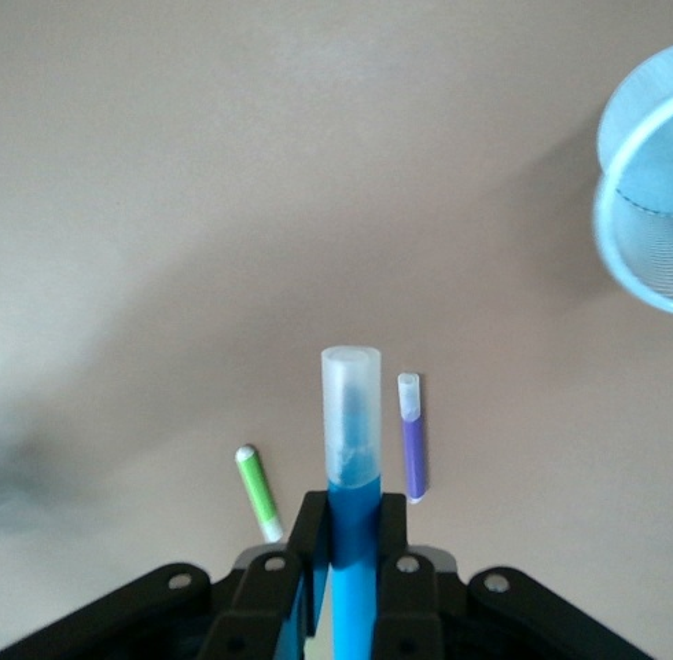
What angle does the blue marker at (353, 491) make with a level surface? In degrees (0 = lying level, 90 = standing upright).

23°.

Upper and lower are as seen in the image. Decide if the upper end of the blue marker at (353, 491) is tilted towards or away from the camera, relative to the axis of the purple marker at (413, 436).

Away.

